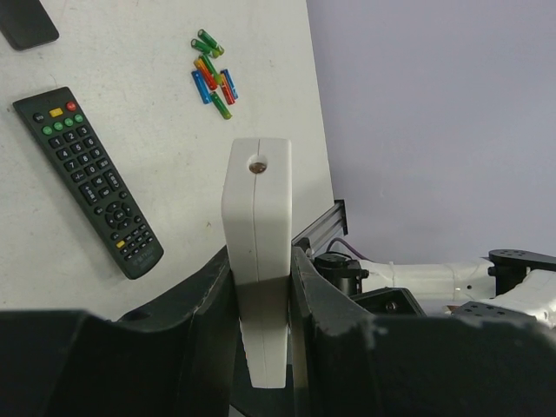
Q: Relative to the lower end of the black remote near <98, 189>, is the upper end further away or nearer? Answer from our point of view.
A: Nearer.
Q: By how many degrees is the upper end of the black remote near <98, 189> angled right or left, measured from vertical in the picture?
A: 32 degrees left.
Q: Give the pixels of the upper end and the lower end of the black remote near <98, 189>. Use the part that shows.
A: <39, 93> and <149, 270>
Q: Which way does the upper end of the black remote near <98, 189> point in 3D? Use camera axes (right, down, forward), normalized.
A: x=-0.34, y=-0.85, z=-0.40
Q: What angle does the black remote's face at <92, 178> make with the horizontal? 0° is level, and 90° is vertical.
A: 4 degrees.
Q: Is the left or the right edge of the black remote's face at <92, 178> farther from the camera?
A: The right edge.
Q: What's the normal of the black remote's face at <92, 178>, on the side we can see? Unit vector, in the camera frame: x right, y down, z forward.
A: x=0.82, y=-0.06, z=-0.57
